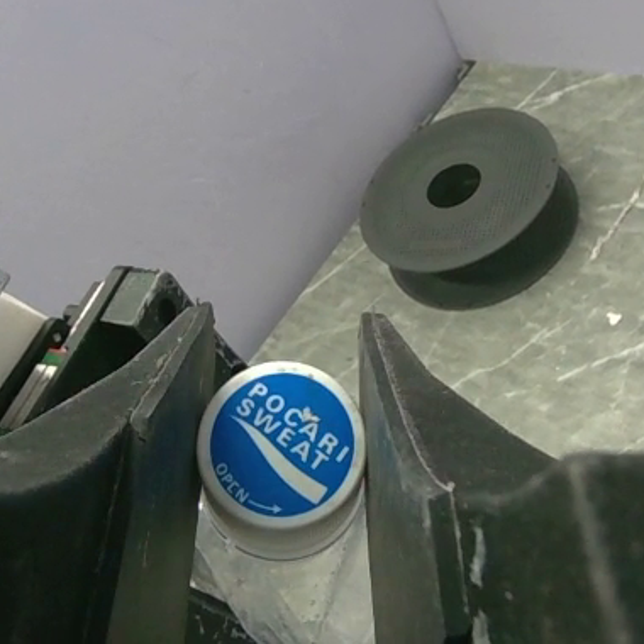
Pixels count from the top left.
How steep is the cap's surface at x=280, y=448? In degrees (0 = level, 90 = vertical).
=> 34°.
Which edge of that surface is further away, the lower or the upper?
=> The upper edge.
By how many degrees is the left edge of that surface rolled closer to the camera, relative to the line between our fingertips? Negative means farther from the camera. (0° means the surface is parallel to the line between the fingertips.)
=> 1
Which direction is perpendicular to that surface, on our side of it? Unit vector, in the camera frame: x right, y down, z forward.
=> x=0.02, y=-0.35, z=-0.94
